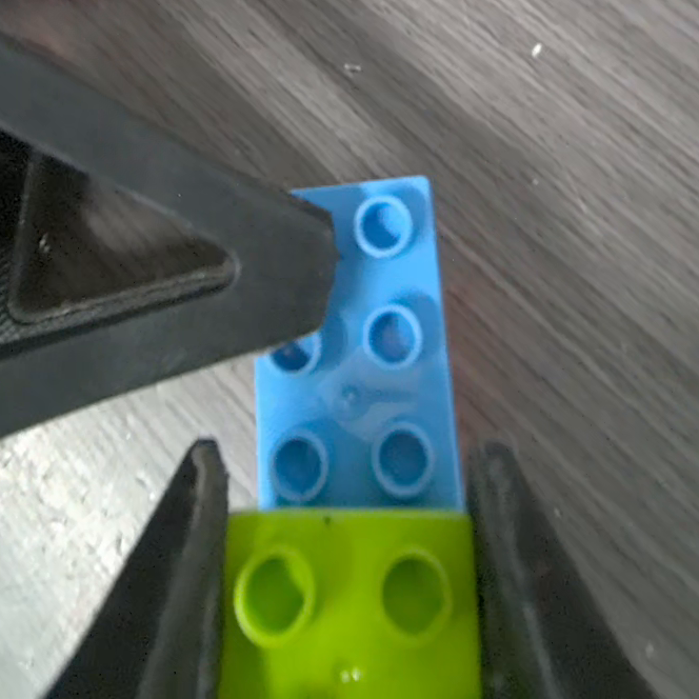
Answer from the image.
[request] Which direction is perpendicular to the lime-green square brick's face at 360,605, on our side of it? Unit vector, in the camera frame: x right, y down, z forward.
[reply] (-0.11, 0.02, -0.99)
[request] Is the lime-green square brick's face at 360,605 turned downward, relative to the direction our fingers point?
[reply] Nope.
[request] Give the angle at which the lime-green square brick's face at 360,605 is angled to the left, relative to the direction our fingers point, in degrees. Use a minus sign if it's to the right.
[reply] 6
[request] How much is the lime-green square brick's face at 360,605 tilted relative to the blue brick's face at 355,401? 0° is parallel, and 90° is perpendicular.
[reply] 7 degrees.
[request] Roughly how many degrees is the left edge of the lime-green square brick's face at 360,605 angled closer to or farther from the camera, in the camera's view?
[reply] Farther from the camera by 6 degrees.
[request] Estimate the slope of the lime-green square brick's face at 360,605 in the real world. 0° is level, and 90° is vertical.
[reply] 5 degrees.
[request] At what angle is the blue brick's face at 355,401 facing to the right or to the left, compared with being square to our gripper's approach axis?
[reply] To the right by 3 degrees.
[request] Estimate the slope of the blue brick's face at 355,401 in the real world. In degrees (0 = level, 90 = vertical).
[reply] 11 degrees.
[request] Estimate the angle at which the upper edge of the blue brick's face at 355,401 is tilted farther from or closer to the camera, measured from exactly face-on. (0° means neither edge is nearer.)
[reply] Closer to the camera by 8 degrees.
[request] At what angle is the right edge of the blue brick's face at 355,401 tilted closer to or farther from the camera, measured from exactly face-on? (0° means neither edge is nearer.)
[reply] Farther from the camera by 1 degree.
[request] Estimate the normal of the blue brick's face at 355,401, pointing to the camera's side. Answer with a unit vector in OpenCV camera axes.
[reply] (0.00, 0.07, -1.00)
